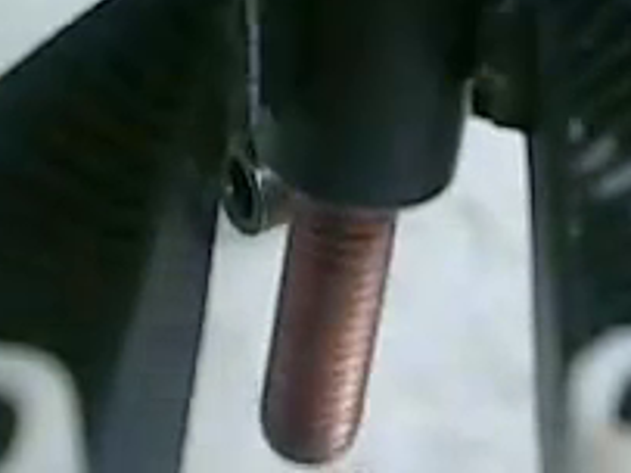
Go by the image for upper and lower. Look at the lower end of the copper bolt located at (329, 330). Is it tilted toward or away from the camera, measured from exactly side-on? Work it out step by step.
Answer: Ends: lower (307, 463); upper (350, 206)
Axis, upper to lower (right, down, forward): (-0.12, 0.77, 0.62)
Result: away
